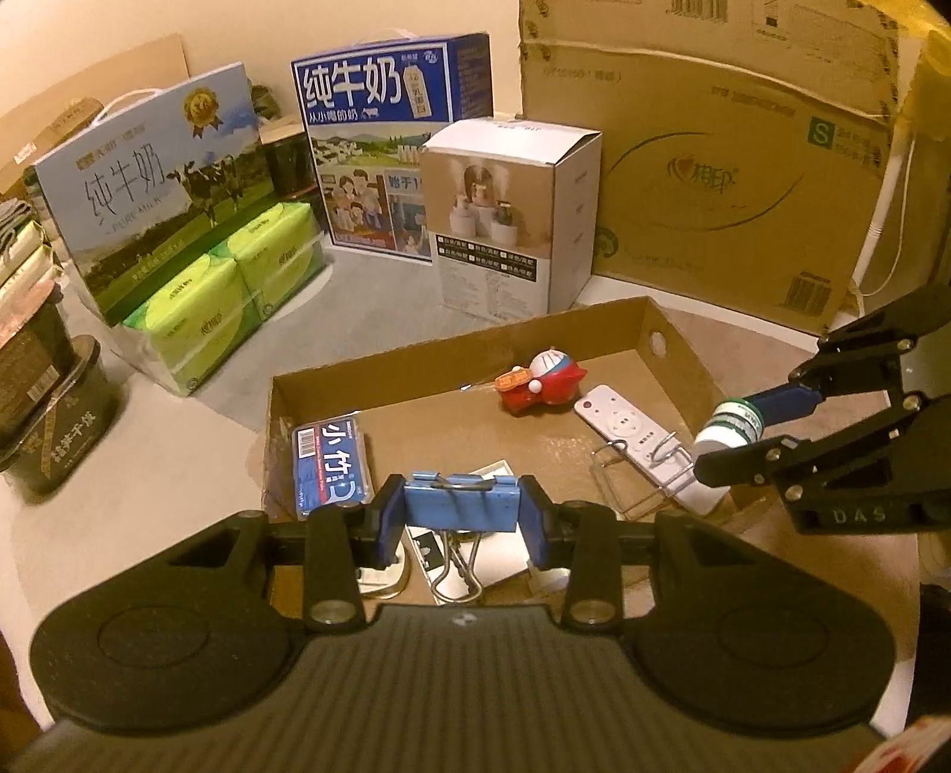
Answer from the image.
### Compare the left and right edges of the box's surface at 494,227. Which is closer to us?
right

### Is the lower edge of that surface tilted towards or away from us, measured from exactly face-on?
away

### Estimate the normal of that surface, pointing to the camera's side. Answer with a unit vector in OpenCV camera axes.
(-0.51, 0.65, -0.56)

